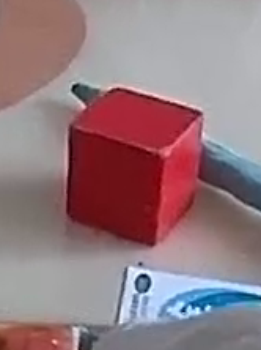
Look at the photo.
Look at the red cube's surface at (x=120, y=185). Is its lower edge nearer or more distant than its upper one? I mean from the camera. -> More distant.
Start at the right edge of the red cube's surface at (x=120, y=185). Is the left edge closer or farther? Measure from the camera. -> Farther.
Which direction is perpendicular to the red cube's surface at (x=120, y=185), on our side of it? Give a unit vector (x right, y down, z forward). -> x=-0.42, y=0.43, z=-0.80
